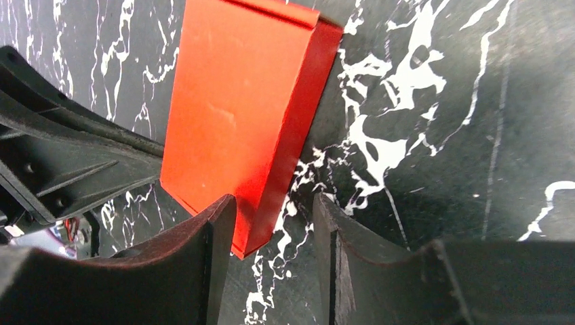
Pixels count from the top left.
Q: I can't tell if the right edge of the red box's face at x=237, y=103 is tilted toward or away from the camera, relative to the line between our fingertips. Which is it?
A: Toward the camera.
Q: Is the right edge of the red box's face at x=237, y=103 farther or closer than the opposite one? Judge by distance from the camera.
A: Closer.
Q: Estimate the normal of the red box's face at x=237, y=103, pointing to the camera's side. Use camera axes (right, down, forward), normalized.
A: [-0.58, 0.19, -0.79]
